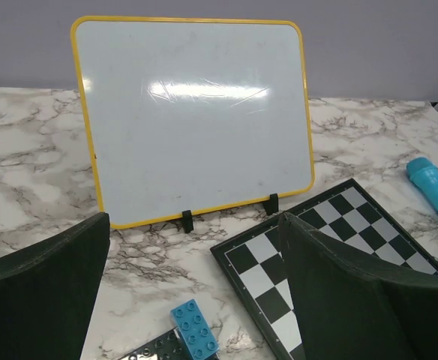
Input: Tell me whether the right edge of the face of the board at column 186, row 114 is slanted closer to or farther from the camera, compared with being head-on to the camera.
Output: Farther
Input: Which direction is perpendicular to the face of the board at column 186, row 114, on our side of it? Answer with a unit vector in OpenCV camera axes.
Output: x=0.36, y=0.06, z=-0.93
